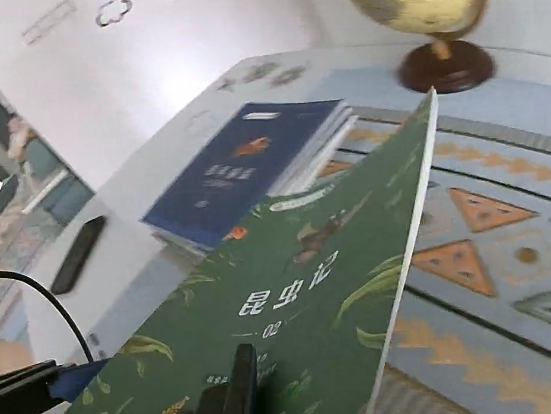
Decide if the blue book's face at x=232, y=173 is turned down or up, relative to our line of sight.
up

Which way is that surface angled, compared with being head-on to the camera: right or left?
left

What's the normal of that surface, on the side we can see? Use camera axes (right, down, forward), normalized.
[-0.43, -0.67, -0.61]

